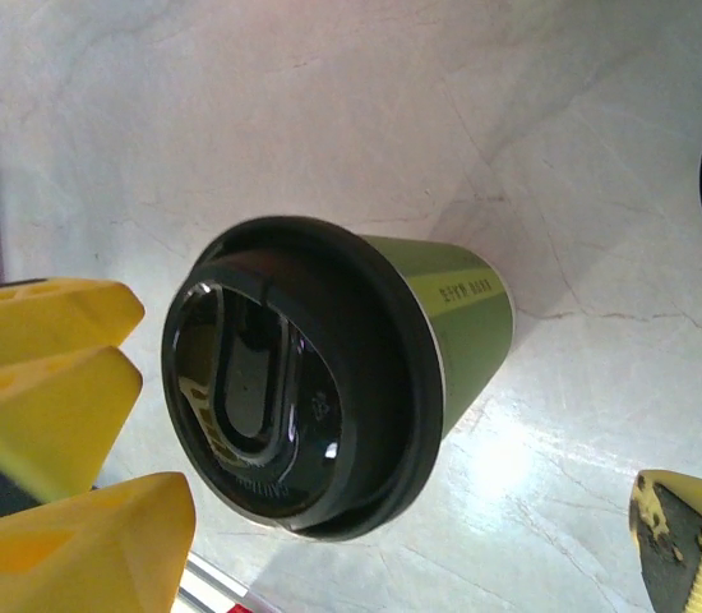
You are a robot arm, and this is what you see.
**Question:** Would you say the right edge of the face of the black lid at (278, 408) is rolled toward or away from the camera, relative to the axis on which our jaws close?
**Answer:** toward the camera

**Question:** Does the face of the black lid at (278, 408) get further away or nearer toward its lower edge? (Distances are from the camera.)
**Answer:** further away

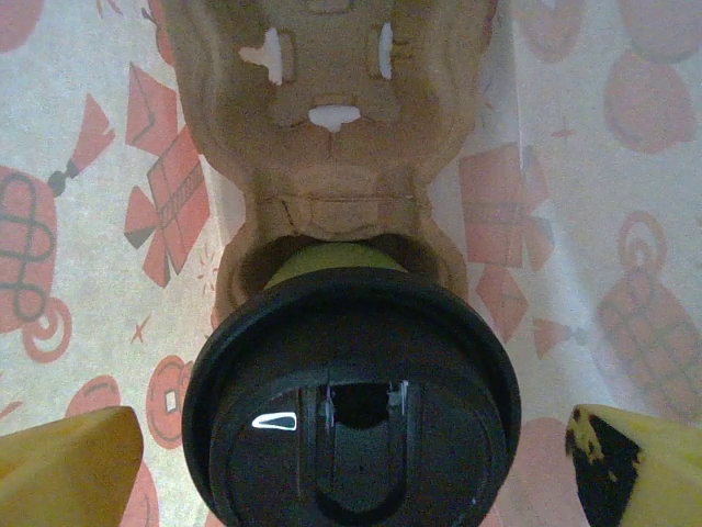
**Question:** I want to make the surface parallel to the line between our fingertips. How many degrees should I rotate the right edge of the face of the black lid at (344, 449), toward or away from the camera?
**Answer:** turn it toward the camera by 2 deg

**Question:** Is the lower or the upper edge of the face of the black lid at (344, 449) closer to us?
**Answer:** the upper edge

